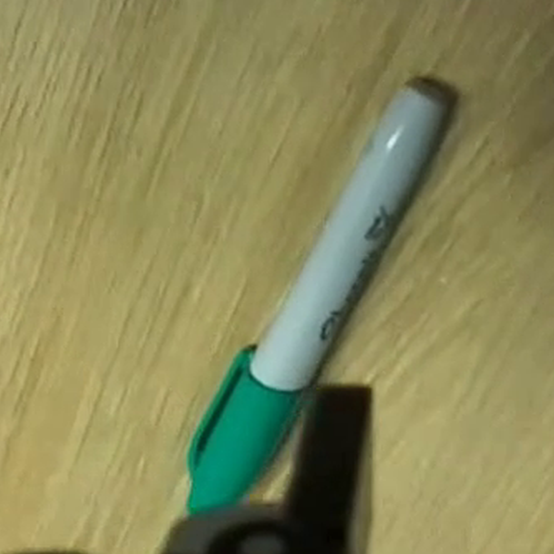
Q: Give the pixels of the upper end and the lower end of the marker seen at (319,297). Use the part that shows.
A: (441,84) and (195,513)
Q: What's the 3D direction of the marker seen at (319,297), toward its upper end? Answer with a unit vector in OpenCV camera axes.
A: x=0.43, y=-0.79, z=-0.44
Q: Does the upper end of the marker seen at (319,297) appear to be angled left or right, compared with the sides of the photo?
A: Right
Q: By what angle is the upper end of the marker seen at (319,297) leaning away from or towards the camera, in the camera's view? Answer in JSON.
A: {"direction": "towards", "degrees": 27}
